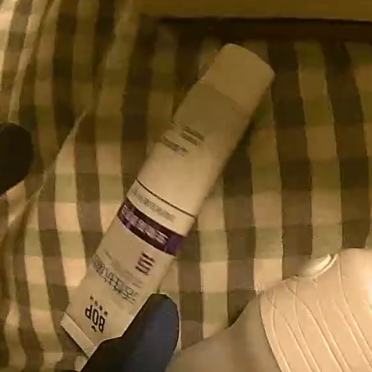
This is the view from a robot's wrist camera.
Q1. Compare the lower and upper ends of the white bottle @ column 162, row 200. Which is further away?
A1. the lower end

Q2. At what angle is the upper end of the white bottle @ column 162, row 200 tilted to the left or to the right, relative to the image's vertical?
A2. 31 deg to the right

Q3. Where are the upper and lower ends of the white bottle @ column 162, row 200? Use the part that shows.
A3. column 258, row 56 and column 81, row 350

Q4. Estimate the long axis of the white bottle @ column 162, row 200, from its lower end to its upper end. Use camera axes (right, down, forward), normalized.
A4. [0.53, -0.84, -0.08]

